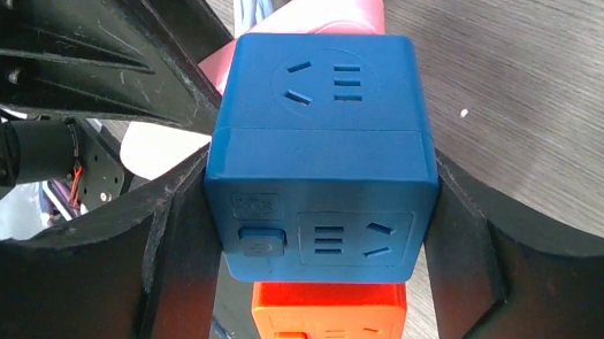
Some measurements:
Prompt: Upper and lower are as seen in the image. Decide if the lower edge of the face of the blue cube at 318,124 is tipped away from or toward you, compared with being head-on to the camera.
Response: Toward.

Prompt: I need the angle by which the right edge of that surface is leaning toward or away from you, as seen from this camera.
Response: 1 degree toward.

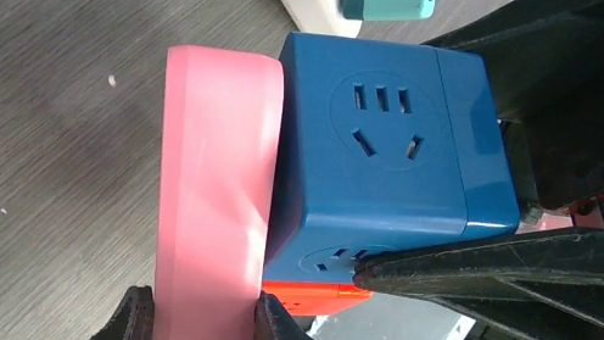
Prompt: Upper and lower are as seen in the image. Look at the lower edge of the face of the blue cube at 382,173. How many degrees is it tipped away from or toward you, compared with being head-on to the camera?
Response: 29 degrees toward.

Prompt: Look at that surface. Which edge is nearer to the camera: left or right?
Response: Left.

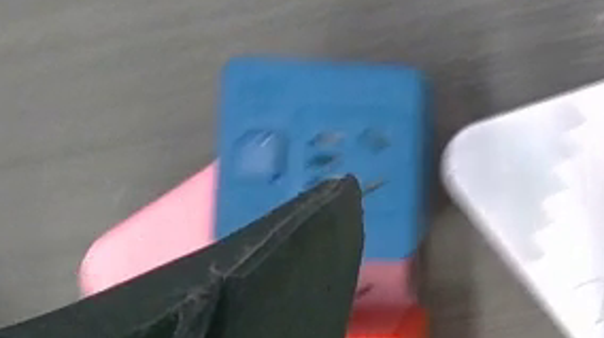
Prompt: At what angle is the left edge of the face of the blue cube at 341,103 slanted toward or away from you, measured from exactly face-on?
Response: 10 degrees away.

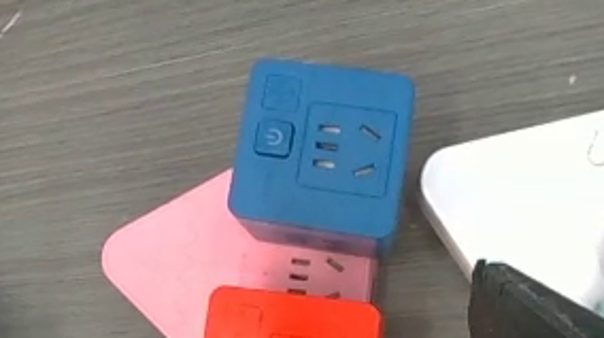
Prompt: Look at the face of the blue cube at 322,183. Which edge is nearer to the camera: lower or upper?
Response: Lower.

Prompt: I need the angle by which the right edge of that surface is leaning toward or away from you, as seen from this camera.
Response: 4 degrees toward.

